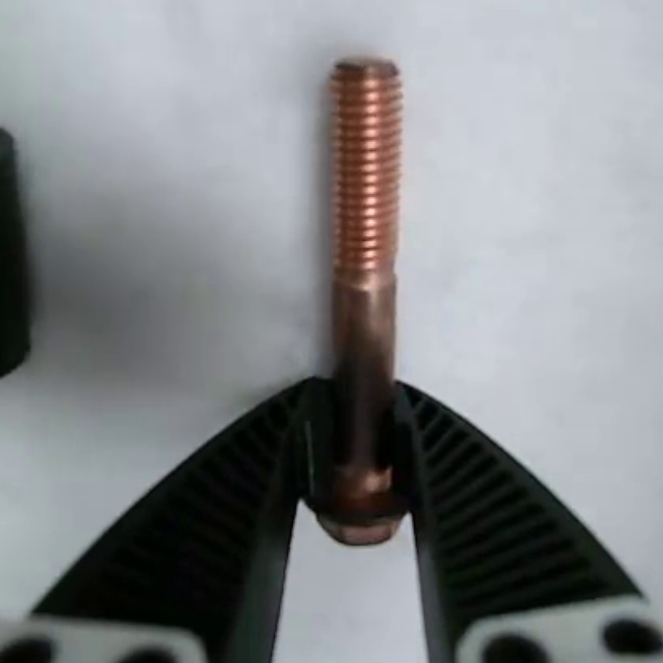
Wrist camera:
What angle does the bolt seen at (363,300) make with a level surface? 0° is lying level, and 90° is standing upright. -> 4°.
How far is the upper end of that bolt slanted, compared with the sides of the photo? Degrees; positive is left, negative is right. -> 0
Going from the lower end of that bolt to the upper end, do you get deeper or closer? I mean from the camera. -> Closer.
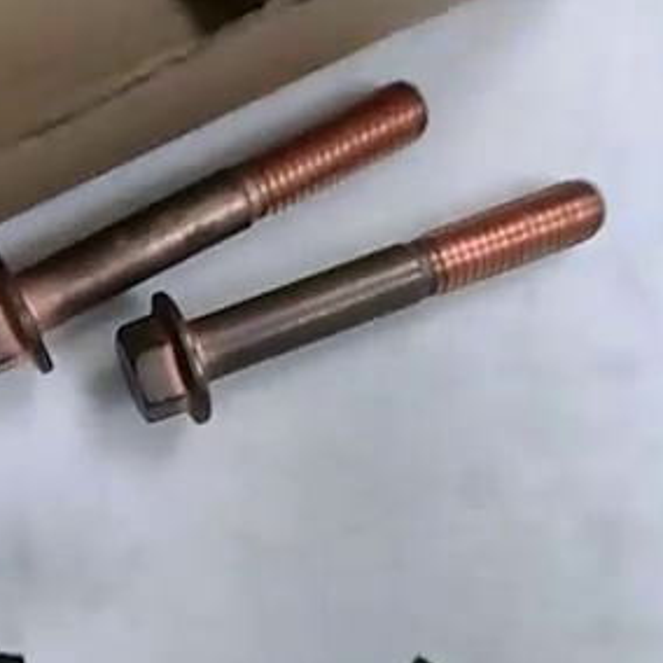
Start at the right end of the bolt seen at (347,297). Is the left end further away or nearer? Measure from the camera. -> Nearer.
